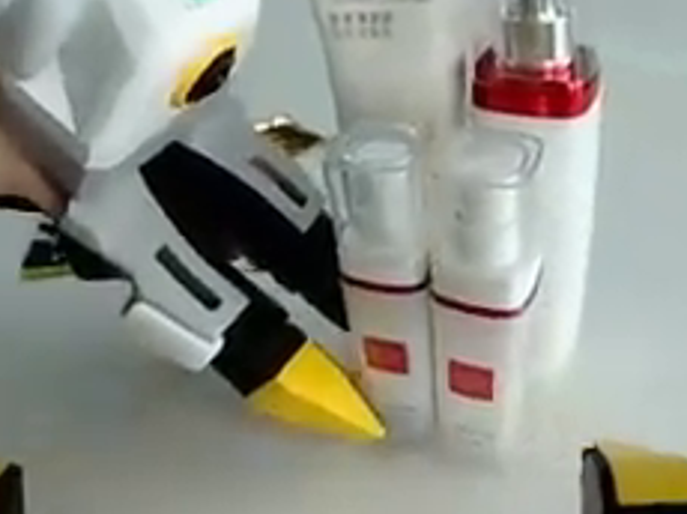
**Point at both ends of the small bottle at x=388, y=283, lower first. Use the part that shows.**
x=403, y=440 and x=369, y=125

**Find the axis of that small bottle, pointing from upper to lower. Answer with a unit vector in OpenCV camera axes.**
x=0.13, y=0.83, z=0.54

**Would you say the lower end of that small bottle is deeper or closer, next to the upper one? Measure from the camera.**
deeper

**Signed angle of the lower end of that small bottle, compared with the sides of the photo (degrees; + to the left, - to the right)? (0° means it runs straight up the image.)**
-6

